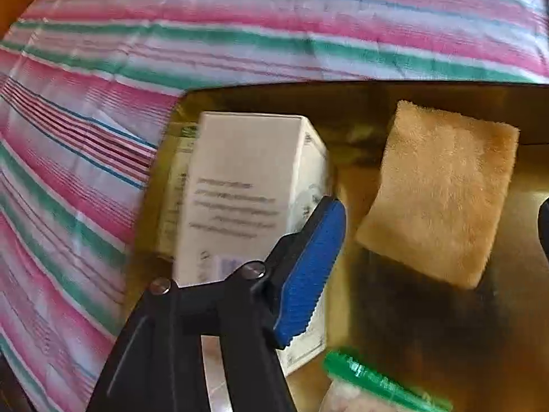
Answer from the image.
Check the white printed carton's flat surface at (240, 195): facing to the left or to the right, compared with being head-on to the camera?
Left

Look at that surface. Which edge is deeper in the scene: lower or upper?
The upper edge

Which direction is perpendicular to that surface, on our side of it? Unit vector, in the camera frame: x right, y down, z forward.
(-0.42, -0.19, -0.89)

